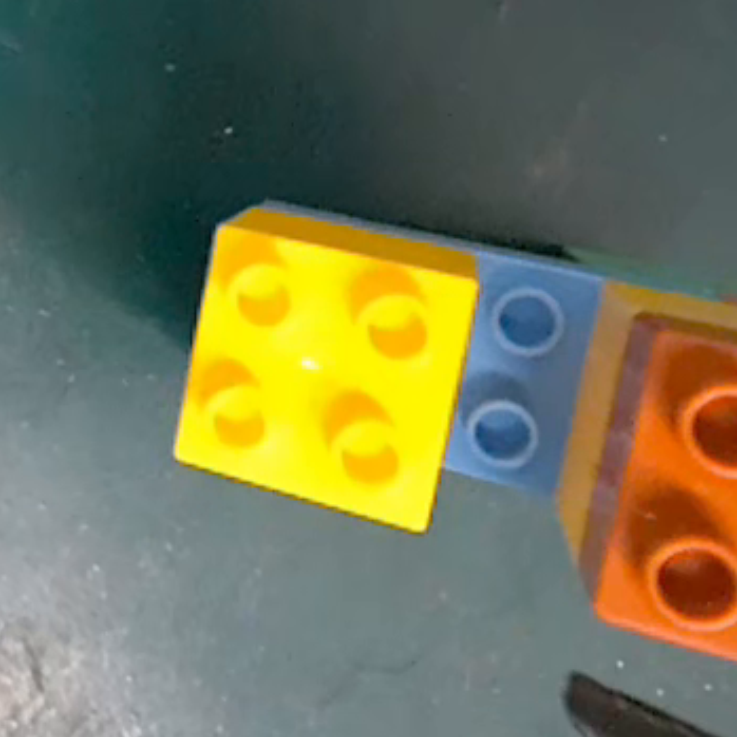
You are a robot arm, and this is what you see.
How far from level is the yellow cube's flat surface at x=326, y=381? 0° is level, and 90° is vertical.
30 degrees
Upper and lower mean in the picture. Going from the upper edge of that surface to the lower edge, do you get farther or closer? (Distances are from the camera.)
farther
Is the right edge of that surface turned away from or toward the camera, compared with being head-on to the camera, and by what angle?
away by 4 degrees
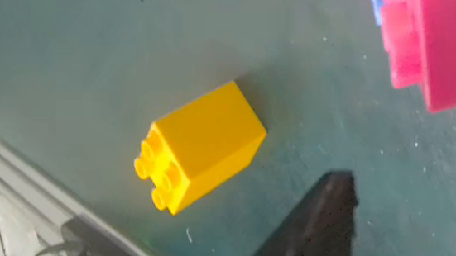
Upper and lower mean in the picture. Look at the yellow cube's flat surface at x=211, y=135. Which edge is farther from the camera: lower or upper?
upper
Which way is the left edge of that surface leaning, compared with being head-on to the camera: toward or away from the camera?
toward
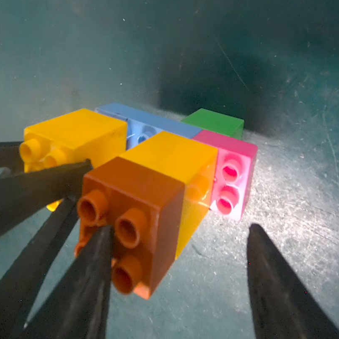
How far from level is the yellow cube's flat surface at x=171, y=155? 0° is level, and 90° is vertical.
86 degrees
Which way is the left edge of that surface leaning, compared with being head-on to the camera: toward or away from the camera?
toward
